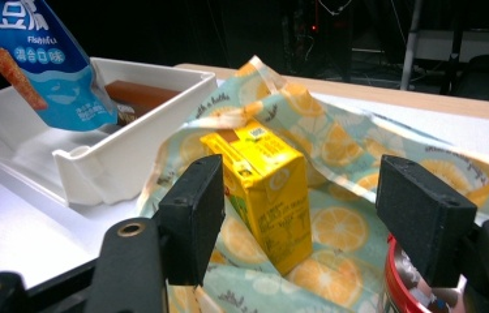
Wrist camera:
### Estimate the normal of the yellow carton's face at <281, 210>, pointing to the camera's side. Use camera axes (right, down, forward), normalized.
x=0.48, y=0.43, z=-0.77

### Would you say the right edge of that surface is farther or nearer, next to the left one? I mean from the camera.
Farther.

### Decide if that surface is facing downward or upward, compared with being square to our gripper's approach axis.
Downward.

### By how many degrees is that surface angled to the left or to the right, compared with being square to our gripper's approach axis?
34° to the right.

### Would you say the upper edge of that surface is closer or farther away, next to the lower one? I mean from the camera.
Closer.

